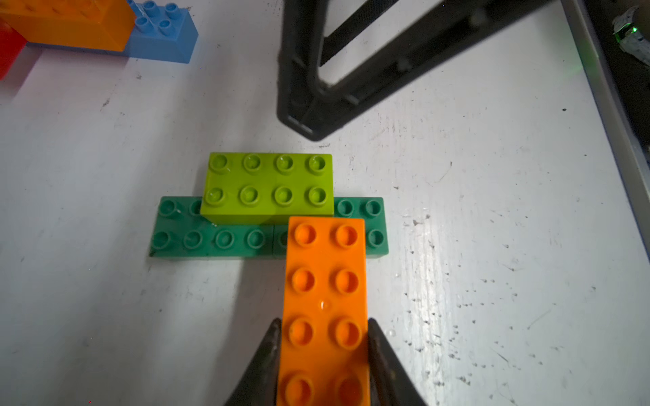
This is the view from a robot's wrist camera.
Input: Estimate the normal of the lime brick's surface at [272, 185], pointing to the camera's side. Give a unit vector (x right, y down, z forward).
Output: x=0.07, y=-0.29, z=-0.95
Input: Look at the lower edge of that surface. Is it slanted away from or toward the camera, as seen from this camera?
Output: Toward the camera.
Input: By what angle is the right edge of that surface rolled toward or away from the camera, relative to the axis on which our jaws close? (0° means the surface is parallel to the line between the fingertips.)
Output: 4° away from the camera.
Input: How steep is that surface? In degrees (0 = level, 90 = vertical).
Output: 1°.
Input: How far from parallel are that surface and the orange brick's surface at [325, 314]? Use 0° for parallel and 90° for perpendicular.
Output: 2°.
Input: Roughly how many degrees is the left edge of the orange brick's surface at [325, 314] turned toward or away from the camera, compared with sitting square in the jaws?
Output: 3° toward the camera.
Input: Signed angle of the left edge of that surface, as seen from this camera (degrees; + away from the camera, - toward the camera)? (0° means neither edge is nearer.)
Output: -3
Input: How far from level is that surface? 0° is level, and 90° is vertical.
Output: 1°.
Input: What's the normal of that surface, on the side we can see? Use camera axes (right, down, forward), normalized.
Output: x=0.05, y=-0.33, z=-0.94
